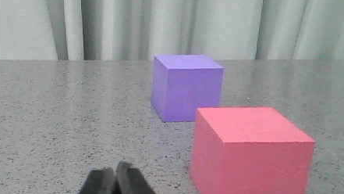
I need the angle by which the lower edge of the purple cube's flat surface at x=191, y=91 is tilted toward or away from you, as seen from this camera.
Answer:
20 degrees away
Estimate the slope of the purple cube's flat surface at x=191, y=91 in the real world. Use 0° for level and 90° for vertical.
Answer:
90 degrees
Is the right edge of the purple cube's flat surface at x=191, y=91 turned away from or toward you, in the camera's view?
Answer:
Away
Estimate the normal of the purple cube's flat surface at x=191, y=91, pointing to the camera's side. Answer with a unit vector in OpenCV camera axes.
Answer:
(0.25, 0.34, -0.91)
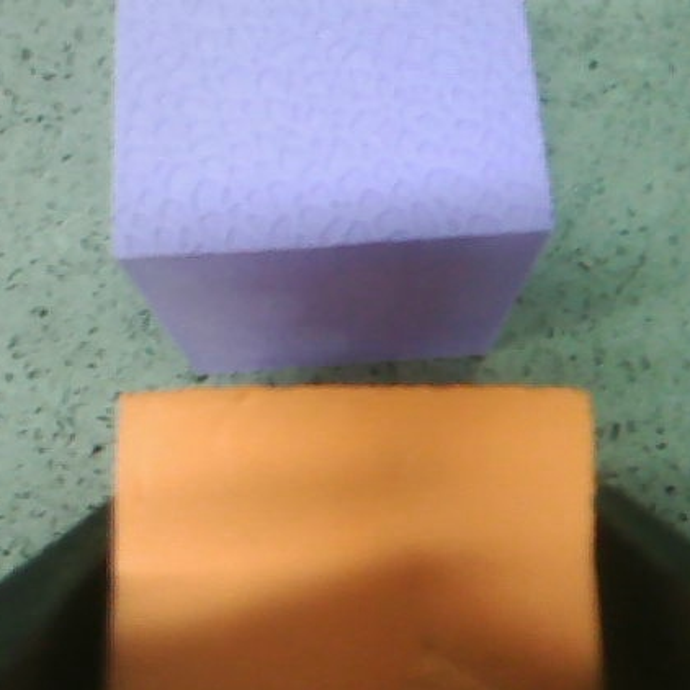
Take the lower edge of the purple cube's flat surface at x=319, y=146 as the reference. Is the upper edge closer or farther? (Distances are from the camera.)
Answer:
Farther
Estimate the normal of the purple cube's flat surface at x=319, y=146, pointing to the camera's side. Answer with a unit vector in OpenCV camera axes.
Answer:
(-0.04, -0.30, -0.95)
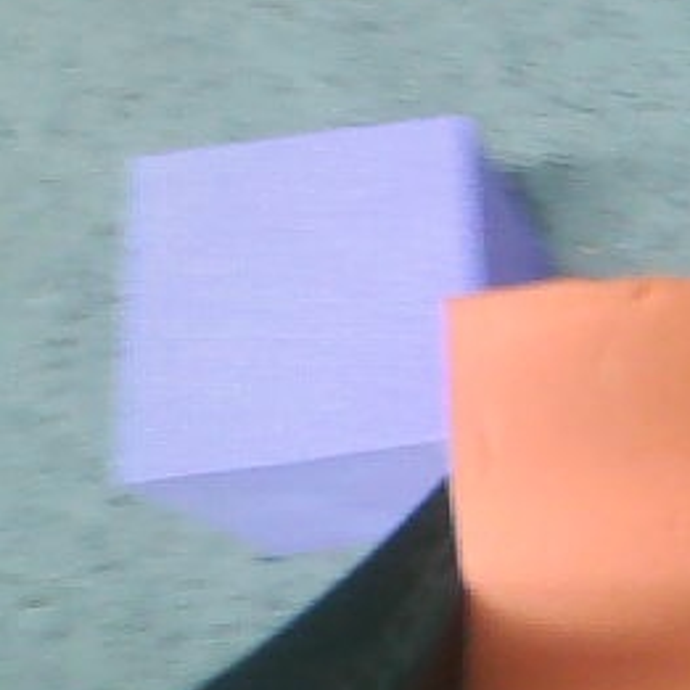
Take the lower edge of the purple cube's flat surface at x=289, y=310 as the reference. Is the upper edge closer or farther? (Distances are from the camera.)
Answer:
Farther
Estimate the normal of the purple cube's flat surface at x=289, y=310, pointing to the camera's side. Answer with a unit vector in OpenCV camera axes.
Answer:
(-0.37, -0.33, -0.87)
